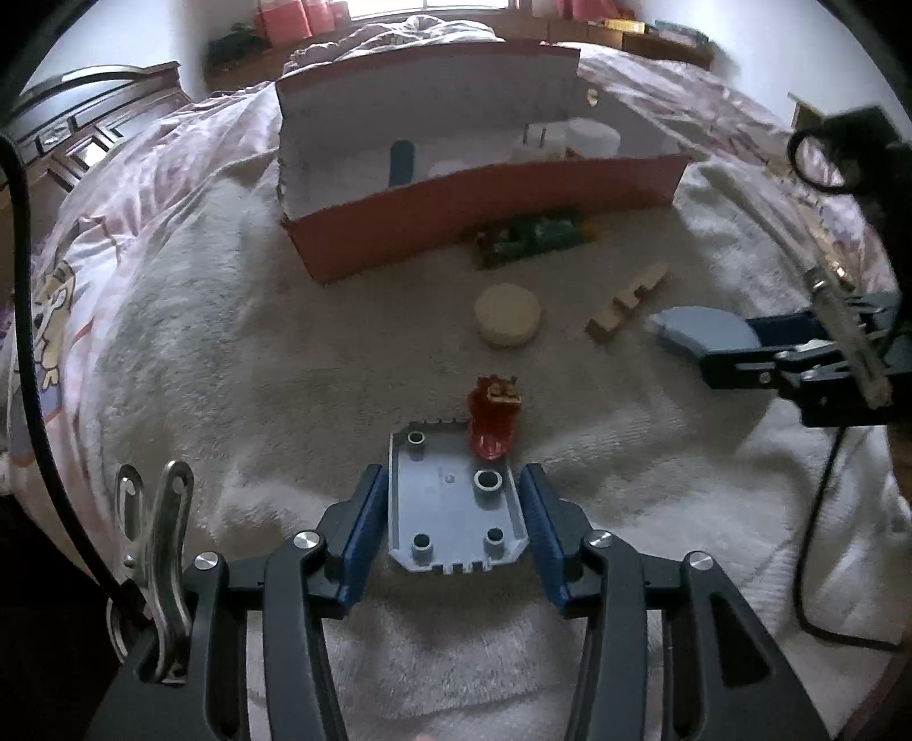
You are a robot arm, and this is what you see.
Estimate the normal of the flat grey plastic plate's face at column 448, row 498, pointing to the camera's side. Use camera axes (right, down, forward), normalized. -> [0.02, -0.73, -0.69]
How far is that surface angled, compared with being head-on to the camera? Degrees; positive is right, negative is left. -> 0
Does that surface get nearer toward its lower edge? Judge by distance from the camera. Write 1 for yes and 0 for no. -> 1
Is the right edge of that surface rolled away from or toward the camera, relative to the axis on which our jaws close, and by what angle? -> 1° away
